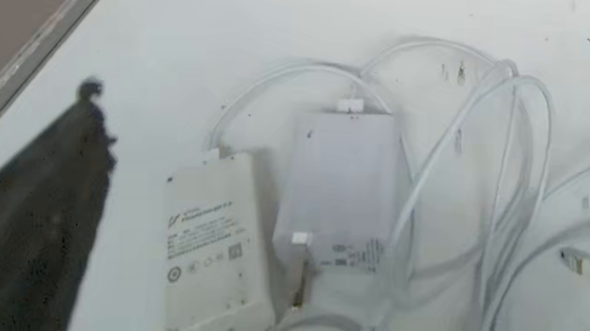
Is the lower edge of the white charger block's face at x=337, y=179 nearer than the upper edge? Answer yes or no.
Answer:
Yes.
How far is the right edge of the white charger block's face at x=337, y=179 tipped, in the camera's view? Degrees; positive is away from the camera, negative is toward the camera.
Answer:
-7
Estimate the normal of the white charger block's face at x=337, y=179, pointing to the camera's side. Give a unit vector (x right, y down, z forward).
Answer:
x=-0.16, y=-0.49, z=-0.86
